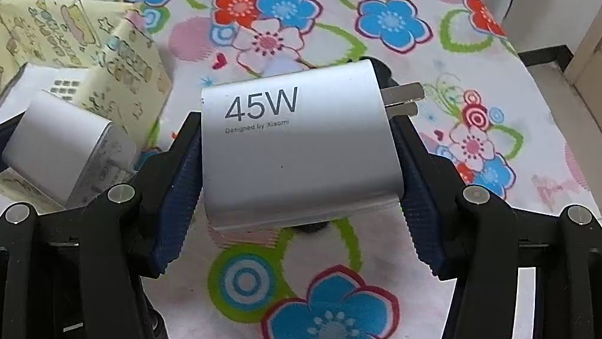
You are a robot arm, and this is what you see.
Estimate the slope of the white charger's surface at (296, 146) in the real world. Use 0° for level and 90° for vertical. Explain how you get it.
Normal (right, down, forward): x=-0.10, y=-0.32, z=-0.94
Up: x=-0.02, y=-0.42, z=-0.91
Result: 8°
